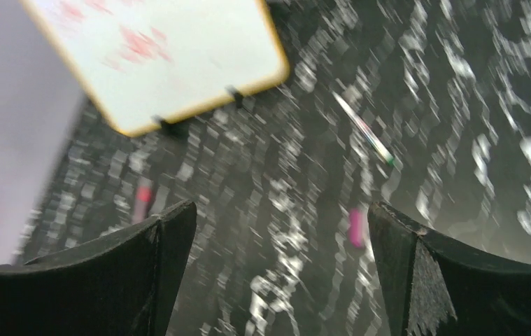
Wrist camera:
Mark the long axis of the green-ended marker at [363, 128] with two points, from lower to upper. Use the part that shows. [393, 164] and [333, 91]
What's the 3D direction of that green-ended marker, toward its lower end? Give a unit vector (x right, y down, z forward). (0.38, 0.73, -0.57)
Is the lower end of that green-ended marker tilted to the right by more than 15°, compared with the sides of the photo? yes
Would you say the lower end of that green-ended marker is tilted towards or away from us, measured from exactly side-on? towards us
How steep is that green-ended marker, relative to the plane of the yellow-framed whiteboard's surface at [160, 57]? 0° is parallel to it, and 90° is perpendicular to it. 49°
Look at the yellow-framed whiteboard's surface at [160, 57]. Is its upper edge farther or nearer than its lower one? nearer
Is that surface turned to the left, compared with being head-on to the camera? yes
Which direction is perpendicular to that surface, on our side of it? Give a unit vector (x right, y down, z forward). (-0.23, 0.51, -0.83)
